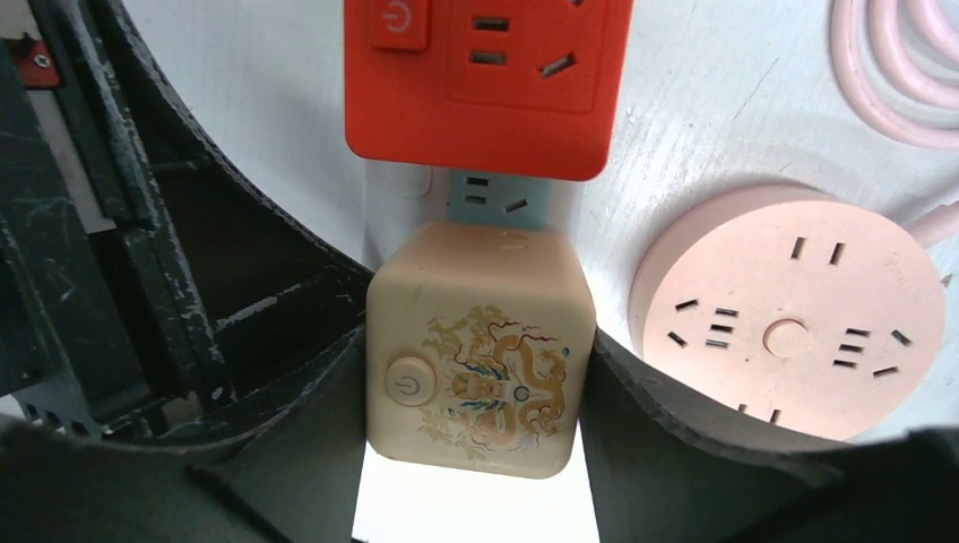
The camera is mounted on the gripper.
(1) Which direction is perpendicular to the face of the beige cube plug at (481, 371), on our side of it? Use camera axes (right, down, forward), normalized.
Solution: [-0.09, 0.23, -0.97]
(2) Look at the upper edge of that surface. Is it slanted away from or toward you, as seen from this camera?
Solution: Toward
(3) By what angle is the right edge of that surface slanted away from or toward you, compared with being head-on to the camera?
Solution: Toward by 5°
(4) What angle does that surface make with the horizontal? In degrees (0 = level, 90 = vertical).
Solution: 7°
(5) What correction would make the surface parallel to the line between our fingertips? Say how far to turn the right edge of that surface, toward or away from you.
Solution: Turn it away from me by 4°
